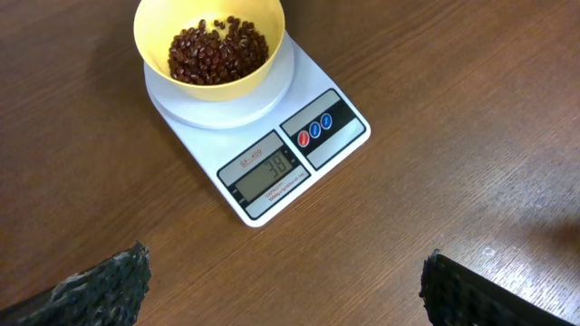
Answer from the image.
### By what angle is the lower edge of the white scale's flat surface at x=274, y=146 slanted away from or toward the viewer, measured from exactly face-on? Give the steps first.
Normal (right, down, forward): (0.11, -0.21, -0.97)
Result: 15 deg toward the viewer

